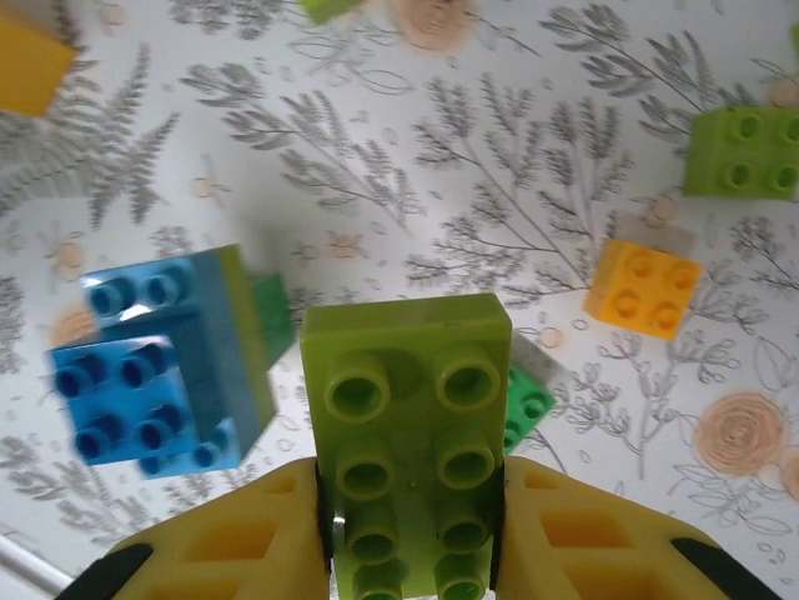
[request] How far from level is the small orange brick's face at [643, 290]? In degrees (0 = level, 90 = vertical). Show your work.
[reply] Normal (right, down, forward): [-0.10, 0.16, -0.98]
Up: [-0.05, 0.20, -0.98]
Result: 4 deg
